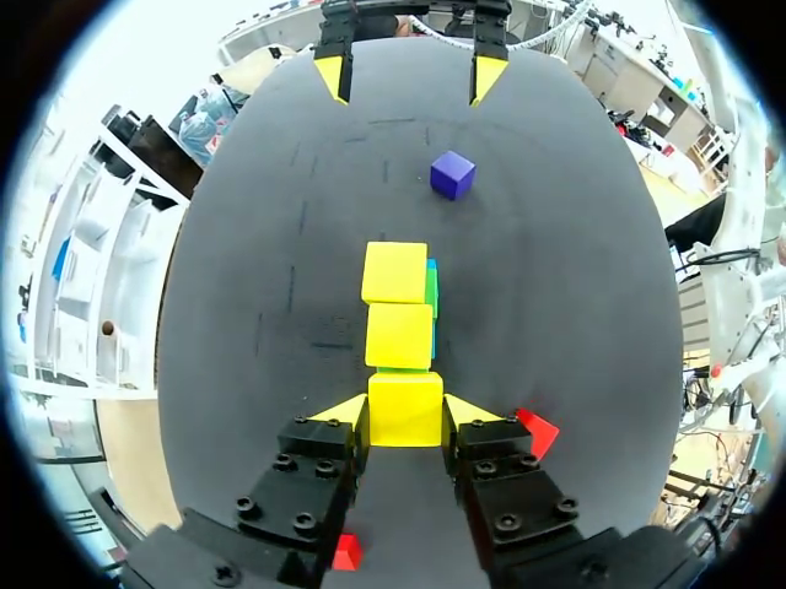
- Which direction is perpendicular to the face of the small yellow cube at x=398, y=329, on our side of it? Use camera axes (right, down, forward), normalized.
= x=-0.11, y=-0.26, z=-0.96
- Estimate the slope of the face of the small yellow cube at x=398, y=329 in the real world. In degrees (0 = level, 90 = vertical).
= 1 degree
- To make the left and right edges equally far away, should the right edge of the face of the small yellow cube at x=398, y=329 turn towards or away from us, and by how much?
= turn it away from us by 5 degrees
